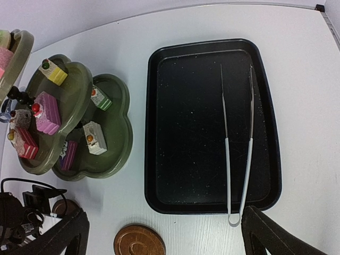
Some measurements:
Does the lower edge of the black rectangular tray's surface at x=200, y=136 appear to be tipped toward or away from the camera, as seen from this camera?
toward the camera

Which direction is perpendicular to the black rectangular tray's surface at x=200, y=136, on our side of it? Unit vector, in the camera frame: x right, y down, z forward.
x=-0.24, y=-0.26, z=-0.93

